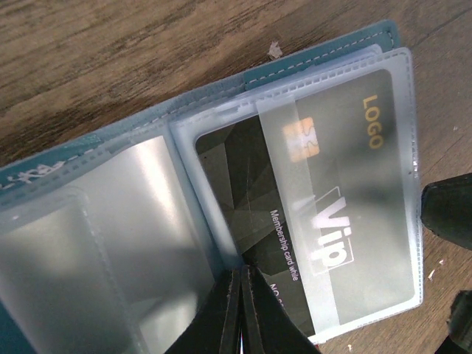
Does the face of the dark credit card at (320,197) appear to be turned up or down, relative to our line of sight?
down
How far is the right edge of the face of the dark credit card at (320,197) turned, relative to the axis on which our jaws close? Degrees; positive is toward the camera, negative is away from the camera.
-5
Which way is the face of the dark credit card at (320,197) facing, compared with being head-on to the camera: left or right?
right
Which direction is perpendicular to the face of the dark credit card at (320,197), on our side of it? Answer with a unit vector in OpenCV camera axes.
(0.07, 0.35, -0.93)
